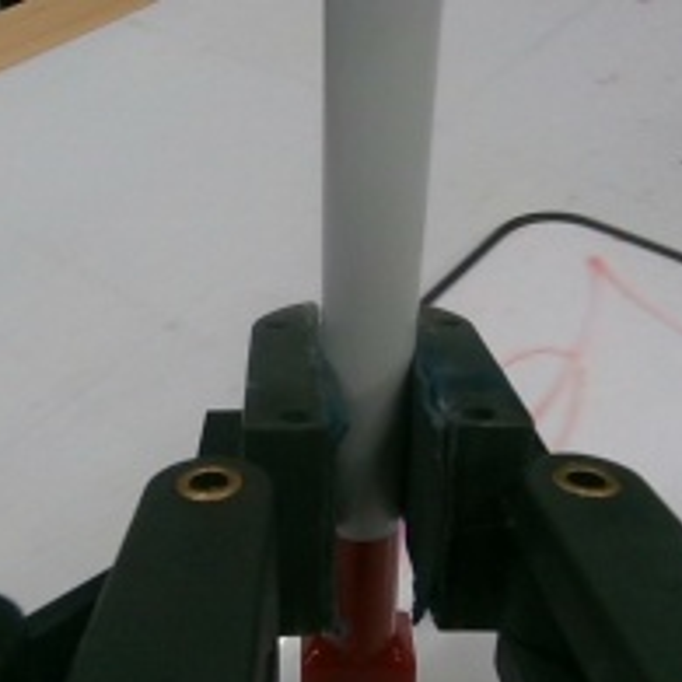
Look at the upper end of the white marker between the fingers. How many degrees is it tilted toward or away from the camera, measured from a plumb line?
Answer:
20 degrees away.
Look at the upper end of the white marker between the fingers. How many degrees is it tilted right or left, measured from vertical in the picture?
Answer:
1 degree right.
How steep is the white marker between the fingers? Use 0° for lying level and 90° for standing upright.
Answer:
70 degrees.
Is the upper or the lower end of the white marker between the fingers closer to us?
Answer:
Upper.
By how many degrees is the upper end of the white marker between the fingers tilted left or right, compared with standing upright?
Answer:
1 degree left.
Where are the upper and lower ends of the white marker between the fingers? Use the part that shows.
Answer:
(x=378, y=1) and (x=370, y=541)
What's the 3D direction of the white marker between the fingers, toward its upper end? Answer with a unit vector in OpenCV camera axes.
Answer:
x=-0.01, y=-0.92, z=-0.39
